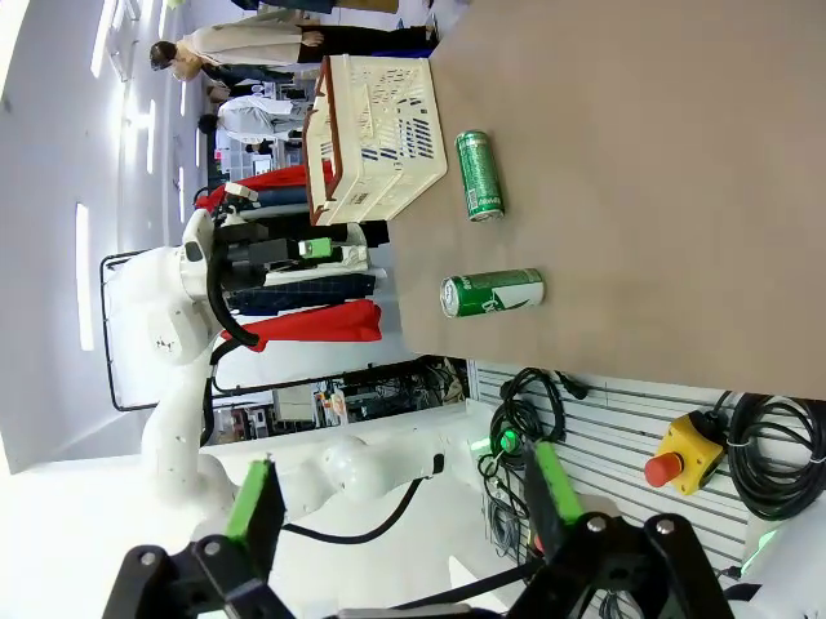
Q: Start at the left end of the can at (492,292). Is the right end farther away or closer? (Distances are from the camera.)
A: farther away
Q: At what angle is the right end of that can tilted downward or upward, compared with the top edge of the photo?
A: upward by 7 degrees
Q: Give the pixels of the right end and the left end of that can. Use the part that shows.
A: (544,286) and (440,299)
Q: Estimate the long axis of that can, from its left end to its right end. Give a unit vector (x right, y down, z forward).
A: [0.95, -0.13, 0.28]
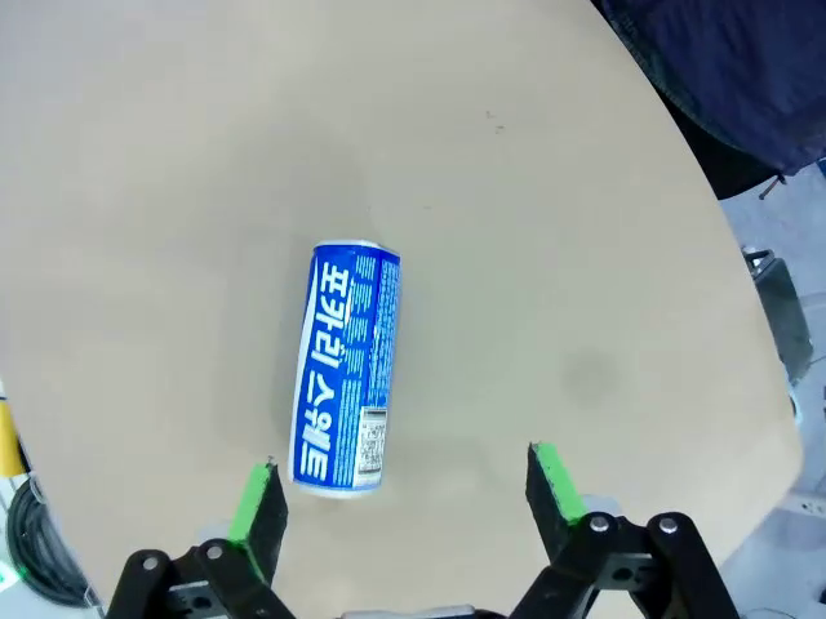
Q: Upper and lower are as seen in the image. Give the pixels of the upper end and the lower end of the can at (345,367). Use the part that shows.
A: (361,240) and (333,495)
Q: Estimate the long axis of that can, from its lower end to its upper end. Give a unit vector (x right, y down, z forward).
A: [0.10, -0.98, 0.14]
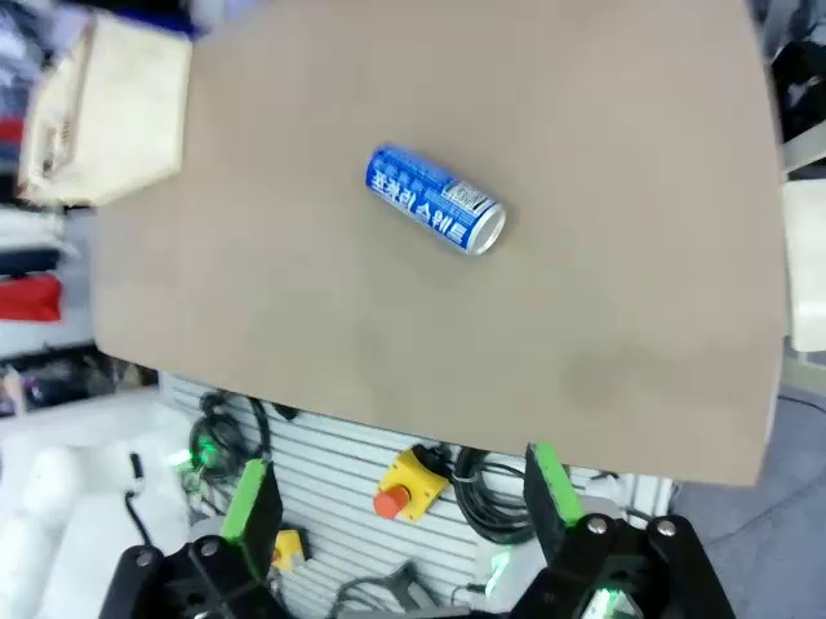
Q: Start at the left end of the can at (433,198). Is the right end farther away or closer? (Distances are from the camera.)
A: closer
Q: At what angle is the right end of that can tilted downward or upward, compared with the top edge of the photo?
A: downward by 32 degrees
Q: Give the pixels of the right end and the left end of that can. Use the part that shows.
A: (497,238) and (369,159)
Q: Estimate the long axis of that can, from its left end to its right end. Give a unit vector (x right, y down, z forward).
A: [0.73, 0.57, -0.37]
